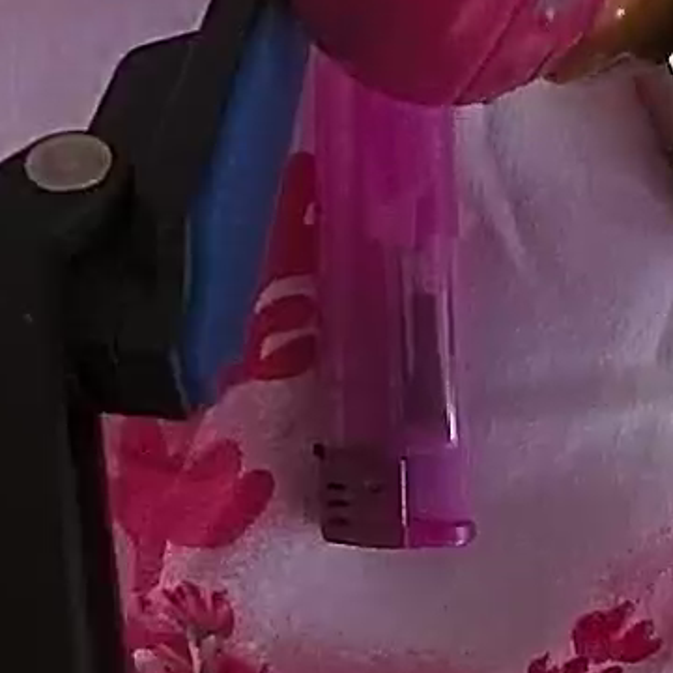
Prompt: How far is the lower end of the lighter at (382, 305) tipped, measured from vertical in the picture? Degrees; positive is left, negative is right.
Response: -1

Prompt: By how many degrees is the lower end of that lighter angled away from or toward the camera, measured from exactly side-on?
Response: 2° toward the camera

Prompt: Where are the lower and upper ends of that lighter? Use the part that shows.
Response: (388, 550) and (379, 56)

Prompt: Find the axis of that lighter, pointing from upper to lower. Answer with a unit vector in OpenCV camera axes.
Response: x=0.00, y=1.00, z=0.00

